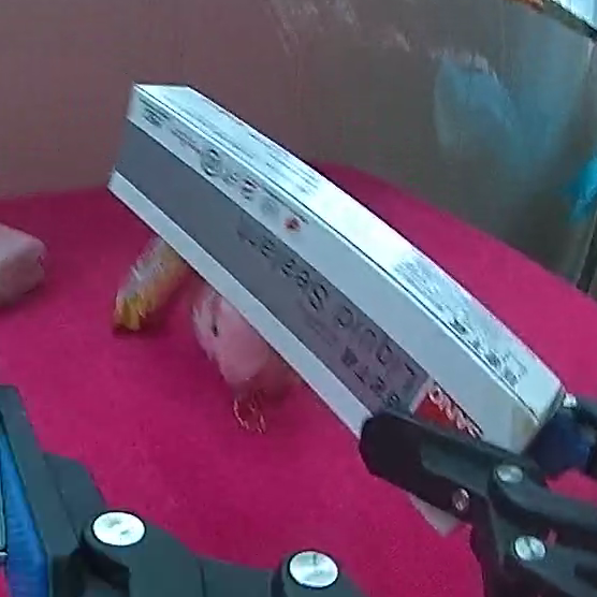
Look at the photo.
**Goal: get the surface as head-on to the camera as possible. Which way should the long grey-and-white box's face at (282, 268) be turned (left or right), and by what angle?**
Turn it 36 degrees right

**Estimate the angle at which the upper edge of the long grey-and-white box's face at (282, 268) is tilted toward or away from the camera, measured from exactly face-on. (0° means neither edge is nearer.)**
7 degrees toward

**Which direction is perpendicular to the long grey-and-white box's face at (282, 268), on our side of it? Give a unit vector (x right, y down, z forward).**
x=-0.56, y=0.13, z=-0.82

